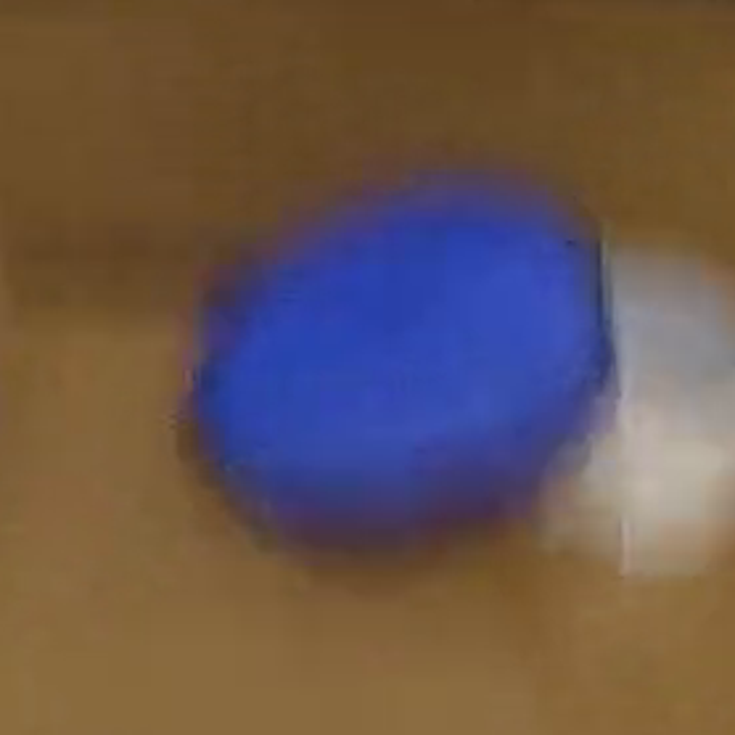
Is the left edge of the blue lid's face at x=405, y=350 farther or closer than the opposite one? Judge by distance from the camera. farther
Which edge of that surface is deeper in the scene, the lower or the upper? upper
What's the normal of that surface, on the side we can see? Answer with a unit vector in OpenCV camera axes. [-0.28, -0.72, -0.64]
